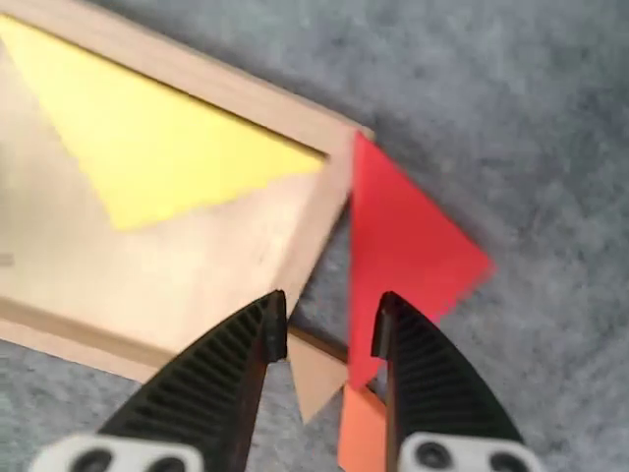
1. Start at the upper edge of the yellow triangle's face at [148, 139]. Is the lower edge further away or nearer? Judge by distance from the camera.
further away
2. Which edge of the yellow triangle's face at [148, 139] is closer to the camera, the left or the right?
right
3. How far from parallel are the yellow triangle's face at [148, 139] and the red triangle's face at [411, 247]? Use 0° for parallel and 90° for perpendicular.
4°
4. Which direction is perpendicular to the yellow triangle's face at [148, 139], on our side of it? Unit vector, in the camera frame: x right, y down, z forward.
(-0.07, 0.47, -0.88)
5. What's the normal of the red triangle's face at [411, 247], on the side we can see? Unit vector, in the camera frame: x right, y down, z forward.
(-0.02, 0.44, -0.90)
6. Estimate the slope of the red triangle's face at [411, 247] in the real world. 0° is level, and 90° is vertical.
1°
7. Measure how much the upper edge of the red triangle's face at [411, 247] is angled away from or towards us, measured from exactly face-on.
towards by 28°
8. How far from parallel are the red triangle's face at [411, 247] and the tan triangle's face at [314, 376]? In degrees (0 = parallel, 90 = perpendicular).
0°
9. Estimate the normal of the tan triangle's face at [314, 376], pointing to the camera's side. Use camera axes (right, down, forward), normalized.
(-0.02, 0.45, -0.89)
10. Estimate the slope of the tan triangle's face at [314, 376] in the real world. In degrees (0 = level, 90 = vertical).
1°
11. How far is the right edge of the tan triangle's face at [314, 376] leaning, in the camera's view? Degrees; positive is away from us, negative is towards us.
-2
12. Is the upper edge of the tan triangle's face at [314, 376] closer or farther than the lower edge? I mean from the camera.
closer
